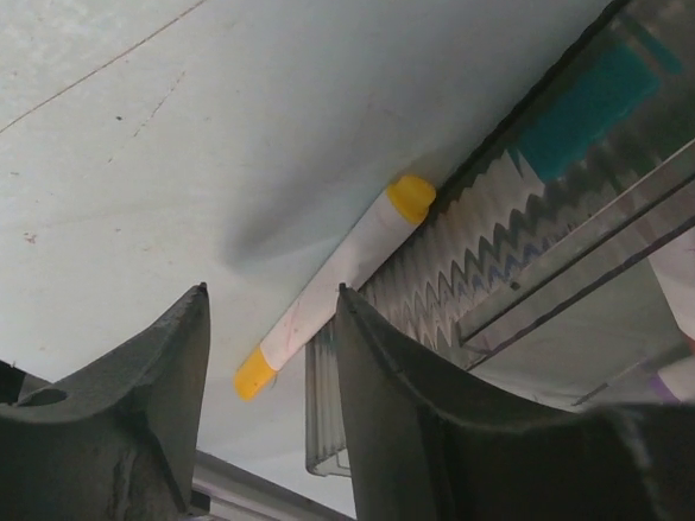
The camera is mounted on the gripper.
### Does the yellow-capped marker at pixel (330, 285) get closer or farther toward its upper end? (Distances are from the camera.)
closer

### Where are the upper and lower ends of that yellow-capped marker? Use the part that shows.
(422, 177) and (238, 393)

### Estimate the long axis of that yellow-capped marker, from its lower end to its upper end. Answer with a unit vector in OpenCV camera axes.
x=0.50, y=-0.59, z=-0.63

